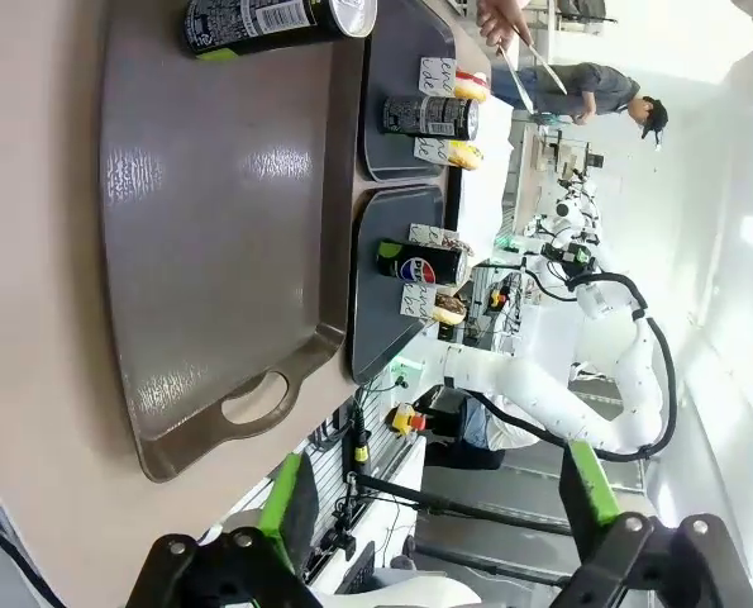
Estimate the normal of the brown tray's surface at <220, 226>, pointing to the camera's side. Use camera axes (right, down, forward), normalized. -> (0.91, 0.19, -0.38)
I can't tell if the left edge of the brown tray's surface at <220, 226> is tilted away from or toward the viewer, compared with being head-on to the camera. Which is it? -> Toward the viewer.
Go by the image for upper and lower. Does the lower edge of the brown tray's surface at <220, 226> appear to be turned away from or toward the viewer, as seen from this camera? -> Away from the viewer.
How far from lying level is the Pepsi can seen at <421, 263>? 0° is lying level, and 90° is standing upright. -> 81 degrees.
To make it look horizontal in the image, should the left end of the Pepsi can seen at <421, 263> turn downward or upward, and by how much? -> Turn it 10 degrees downward.
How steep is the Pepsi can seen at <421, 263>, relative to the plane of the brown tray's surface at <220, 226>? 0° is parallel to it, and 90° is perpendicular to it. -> 82 degrees.
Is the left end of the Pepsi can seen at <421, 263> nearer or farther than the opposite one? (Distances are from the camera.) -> Farther.
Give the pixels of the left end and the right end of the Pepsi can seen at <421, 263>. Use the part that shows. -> <377, 256> and <465, 271>
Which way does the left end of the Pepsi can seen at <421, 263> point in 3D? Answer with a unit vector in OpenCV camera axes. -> (-0.84, -0.20, 0.51)
